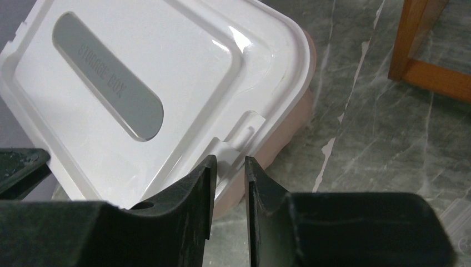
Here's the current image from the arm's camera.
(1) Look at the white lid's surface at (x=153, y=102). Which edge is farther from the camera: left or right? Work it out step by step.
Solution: Normal (right, down, forward): x=-0.41, y=-0.07, z=-0.91
Result: left
